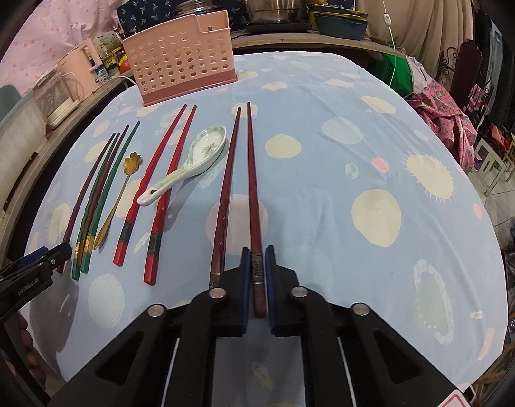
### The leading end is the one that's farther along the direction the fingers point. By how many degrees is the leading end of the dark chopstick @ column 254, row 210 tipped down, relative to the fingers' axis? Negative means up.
-40

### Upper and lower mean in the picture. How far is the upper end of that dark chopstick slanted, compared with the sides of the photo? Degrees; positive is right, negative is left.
-3

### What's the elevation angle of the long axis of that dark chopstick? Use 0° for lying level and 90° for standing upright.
1°

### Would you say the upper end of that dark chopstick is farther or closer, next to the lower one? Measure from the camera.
farther

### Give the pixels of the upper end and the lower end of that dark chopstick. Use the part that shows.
column 248, row 102 and column 260, row 318

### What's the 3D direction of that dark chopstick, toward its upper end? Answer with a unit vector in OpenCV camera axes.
[-0.06, -0.81, 0.58]

